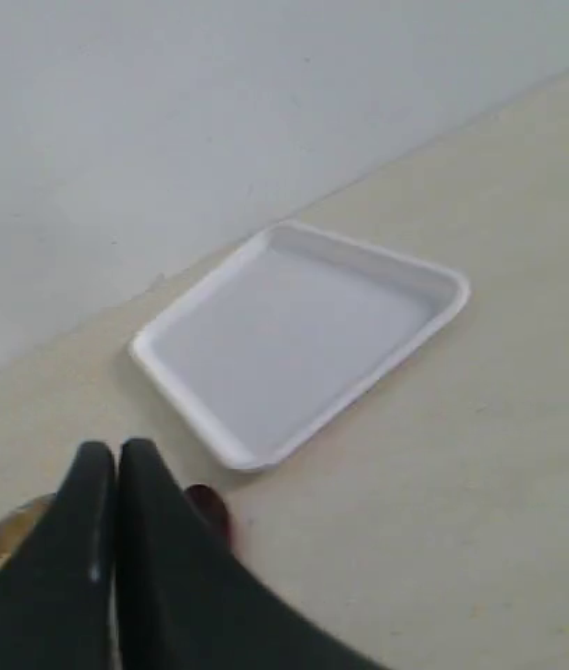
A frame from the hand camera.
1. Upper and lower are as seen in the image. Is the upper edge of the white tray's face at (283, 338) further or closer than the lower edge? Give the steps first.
Normal (right, down, forward): x=-0.47, y=-0.71, z=-0.52
Result: Further.
